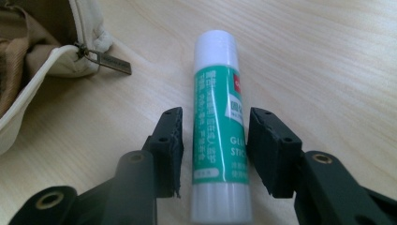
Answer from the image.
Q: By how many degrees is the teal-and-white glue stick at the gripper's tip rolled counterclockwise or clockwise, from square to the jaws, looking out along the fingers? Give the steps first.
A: Ends: upper (215, 30); lower (224, 224)
Axis, lower to upper (right, down, forward): x=0.00, y=-0.90, z=0.43
Fingers: x=-0.01, y=-0.31, z=0.95
Result: 0 degrees
